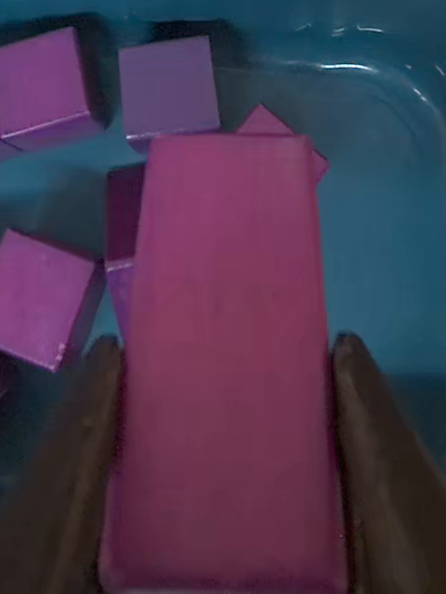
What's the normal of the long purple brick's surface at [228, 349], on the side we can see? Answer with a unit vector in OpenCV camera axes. x=-0.05, y=-0.37, z=-0.93
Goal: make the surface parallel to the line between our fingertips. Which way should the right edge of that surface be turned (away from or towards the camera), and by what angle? turn it away from the camera by 3 degrees
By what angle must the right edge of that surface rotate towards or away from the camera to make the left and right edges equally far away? turn it away from the camera by 2 degrees
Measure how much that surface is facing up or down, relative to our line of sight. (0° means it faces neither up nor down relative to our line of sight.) up by 18 degrees
